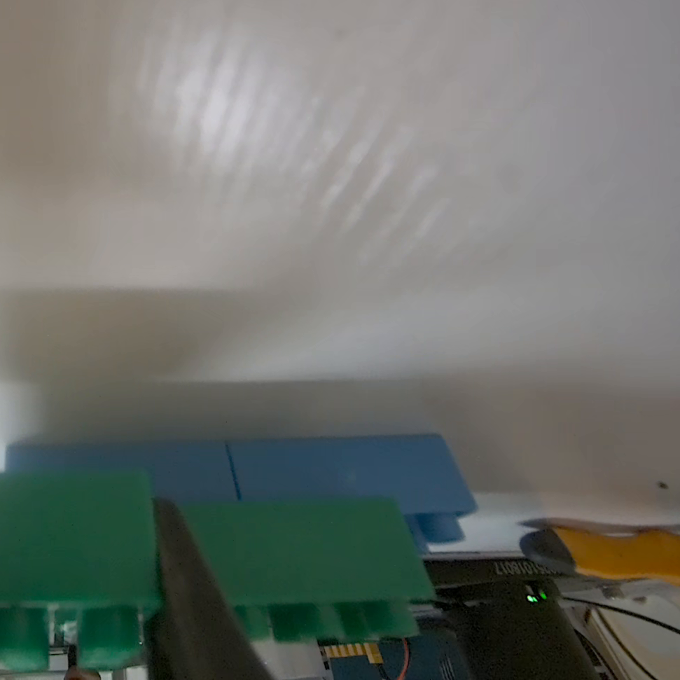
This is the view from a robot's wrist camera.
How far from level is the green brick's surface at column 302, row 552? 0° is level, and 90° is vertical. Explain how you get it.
Normal (right, down, forward): [0.43, -0.52, -0.74]
Up: [0.32, 0.85, -0.42]
Result: 90 degrees
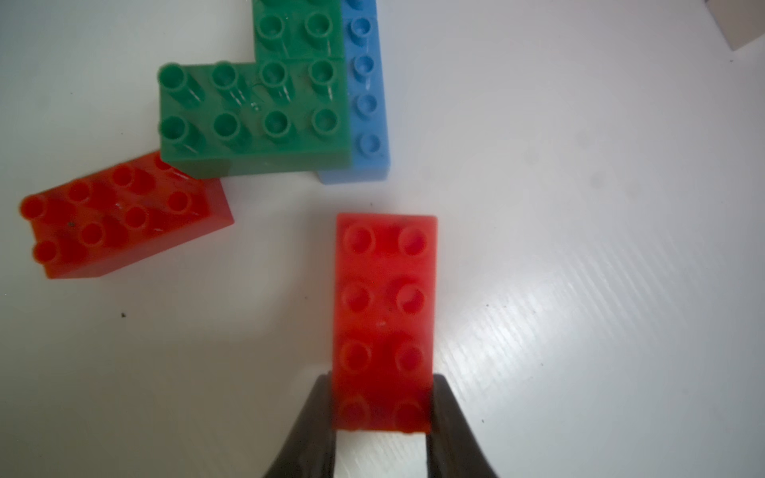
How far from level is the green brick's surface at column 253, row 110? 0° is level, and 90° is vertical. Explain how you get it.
Normal (right, down, forward): [0.08, -0.03, -1.00]
Up: [0.07, -0.08, -0.99]
Result: 3 degrees
